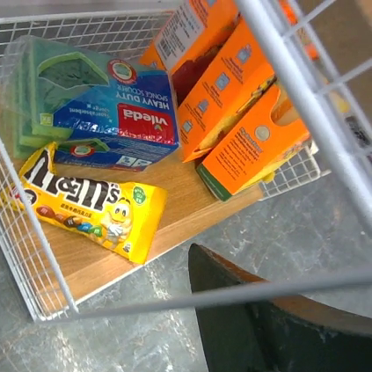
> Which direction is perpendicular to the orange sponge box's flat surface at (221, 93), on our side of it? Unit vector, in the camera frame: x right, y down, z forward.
(-0.61, 0.33, -0.72)
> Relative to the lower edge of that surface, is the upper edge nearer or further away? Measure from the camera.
Nearer
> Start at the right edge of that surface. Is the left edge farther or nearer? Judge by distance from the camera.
Farther
